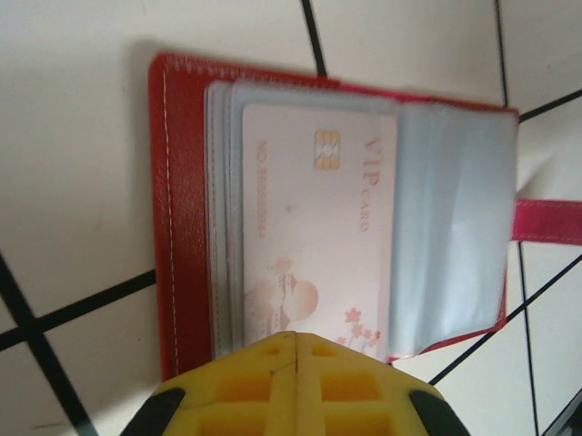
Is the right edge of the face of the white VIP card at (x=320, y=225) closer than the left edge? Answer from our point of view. no
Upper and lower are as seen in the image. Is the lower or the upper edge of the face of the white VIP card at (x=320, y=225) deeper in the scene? lower
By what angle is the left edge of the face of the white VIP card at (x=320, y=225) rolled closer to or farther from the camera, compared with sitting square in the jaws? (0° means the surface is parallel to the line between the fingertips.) closer by 30°
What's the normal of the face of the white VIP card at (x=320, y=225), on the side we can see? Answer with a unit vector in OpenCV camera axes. [0.51, 0.11, -0.86]
